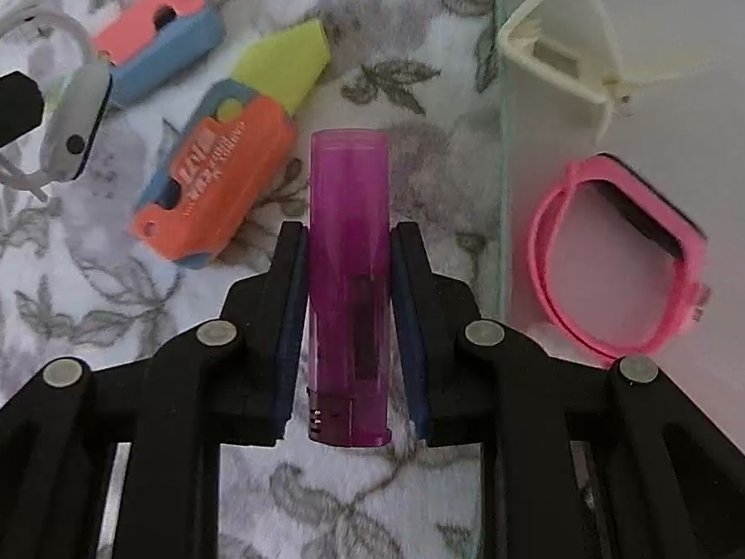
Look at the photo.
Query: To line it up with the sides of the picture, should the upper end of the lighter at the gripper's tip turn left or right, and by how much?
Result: Turn it 2 degrees left.
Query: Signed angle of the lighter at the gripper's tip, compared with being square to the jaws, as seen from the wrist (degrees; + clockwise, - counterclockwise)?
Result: 2
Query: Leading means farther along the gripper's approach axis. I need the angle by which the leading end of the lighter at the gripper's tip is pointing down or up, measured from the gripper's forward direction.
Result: 57 degrees up.
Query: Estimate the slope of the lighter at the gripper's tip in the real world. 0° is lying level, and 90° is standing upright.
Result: 5 degrees.
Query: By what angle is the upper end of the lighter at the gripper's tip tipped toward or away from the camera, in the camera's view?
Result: 3 degrees toward the camera.
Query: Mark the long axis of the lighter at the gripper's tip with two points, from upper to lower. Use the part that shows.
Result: (x=356, y=129) and (x=345, y=447)
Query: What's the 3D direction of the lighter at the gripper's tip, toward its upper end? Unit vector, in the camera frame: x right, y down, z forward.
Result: x=0.03, y=-1.00, z=-0.03
